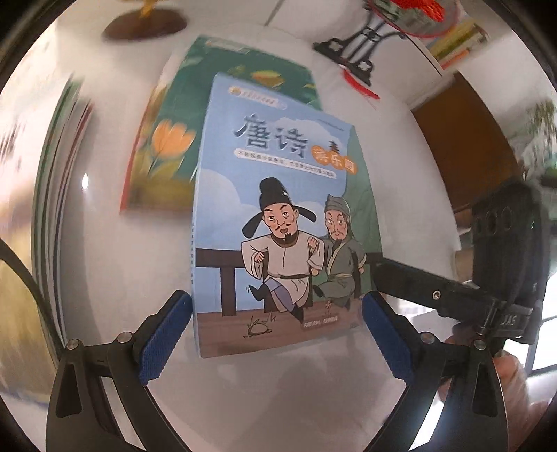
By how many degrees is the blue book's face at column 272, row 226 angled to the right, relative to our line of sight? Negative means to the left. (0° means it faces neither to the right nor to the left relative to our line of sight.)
26
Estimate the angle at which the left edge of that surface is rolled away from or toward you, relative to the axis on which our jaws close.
25° toward me
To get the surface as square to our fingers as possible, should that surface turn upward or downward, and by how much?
turn it 30° downward
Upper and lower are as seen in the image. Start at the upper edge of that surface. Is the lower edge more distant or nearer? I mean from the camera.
nearer
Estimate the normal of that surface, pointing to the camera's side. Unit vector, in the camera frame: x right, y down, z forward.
[0.44, -0.25, -0.86]
